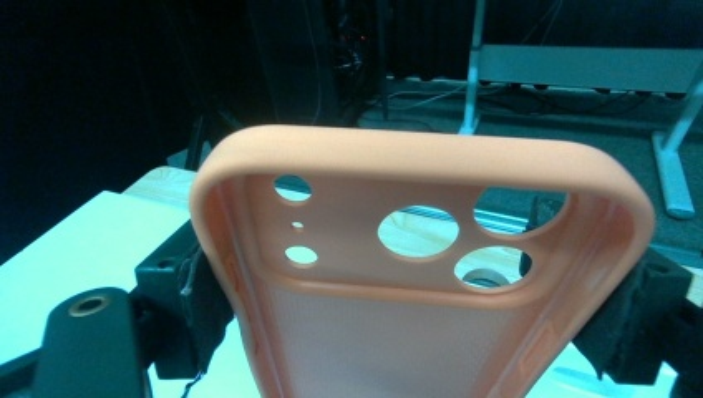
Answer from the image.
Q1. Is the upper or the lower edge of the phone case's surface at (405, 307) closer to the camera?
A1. upper

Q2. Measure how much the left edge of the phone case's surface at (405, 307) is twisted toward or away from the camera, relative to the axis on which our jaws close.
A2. 5° away

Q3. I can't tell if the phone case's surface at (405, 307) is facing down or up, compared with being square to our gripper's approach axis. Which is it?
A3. down

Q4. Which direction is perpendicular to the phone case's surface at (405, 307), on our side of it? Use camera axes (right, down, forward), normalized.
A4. [-0.09, 0.57, -0.82]

